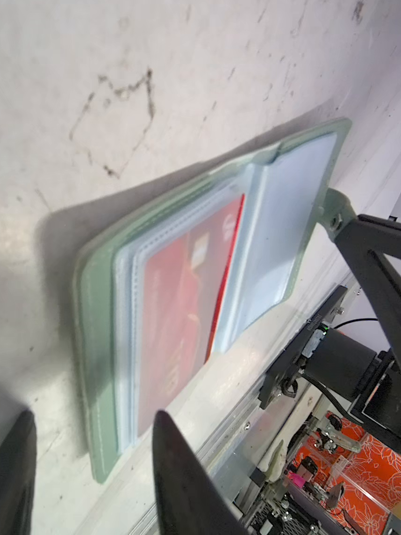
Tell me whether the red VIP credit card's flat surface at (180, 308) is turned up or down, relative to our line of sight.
down
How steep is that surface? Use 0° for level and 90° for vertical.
3 degrees
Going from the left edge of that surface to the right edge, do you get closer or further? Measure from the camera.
further
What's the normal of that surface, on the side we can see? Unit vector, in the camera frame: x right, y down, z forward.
(0.81, 0.43, -0.40)
